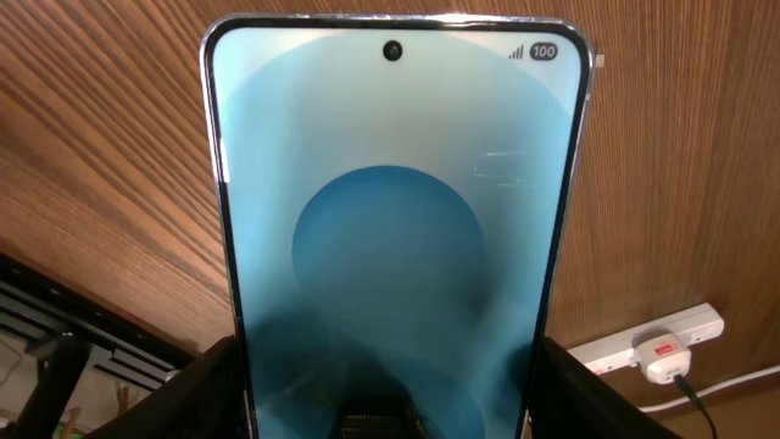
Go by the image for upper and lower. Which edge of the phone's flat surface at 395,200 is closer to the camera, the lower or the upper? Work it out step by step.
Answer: Normal (right, down, forward): x=-0.02, y=0.36, z=-0.93
Result: Upper
